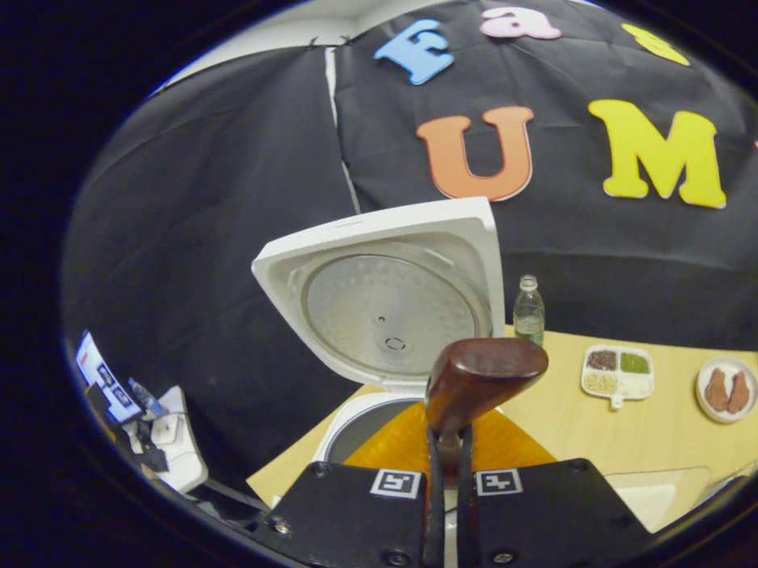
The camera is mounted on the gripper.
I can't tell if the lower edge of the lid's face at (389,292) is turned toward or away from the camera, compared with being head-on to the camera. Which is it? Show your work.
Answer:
Normal (right, down, forward): (-0.24, 0.60, -0.77)
Result: Away
